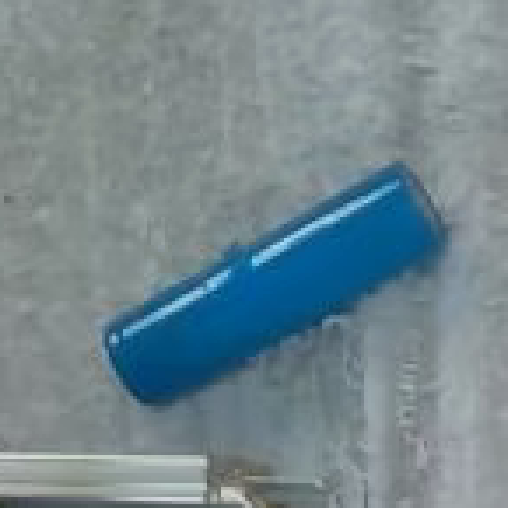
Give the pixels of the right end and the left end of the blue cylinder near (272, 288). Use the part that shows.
(429, 200) and (116, 374)
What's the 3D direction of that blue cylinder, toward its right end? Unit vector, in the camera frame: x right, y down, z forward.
x=0.85, y=-0.48, z=-0.22
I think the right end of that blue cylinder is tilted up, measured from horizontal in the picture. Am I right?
yes
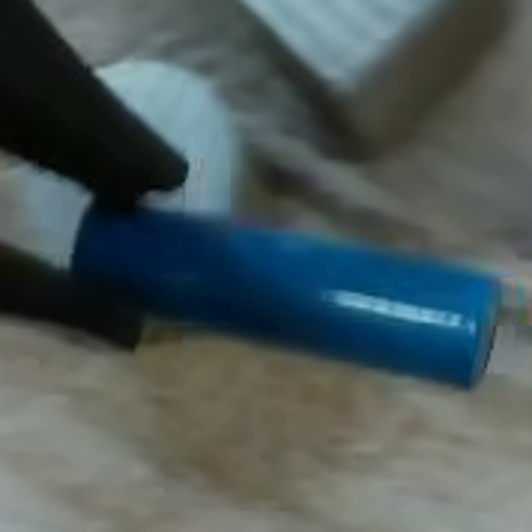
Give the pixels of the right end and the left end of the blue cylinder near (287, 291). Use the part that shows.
(493, 339) and (75, 242)
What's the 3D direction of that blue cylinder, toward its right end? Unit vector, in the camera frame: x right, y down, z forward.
x=0.93, y=0.20, z=-0.30
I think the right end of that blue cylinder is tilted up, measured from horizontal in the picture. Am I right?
no
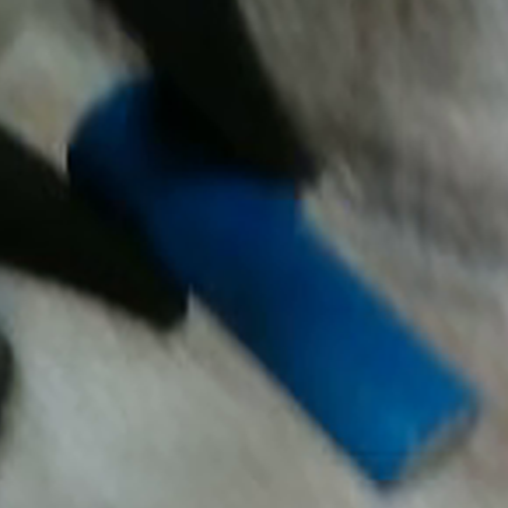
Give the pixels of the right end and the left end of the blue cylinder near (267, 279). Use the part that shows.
(445, 450) and (91, 111)
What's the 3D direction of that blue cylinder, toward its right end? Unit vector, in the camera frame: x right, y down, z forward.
x=0.67, y=0.64, z=-0.37
